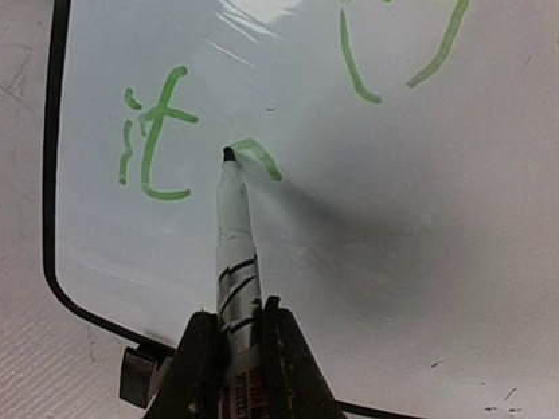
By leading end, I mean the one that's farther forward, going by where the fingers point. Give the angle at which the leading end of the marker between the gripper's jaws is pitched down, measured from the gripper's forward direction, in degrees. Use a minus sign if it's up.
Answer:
0
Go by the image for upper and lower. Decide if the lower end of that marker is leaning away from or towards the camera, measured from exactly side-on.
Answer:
Towards the camera.
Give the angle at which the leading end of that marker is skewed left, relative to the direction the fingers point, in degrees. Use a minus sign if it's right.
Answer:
3
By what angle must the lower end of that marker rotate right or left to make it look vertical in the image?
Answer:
Turn it left by 4°.
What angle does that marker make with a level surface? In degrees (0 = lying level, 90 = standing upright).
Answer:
28°.
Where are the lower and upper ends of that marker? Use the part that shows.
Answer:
[247, 418] and [230, 148]
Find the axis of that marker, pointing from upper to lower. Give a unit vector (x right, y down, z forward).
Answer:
(0.12, 0.64, -0.76)
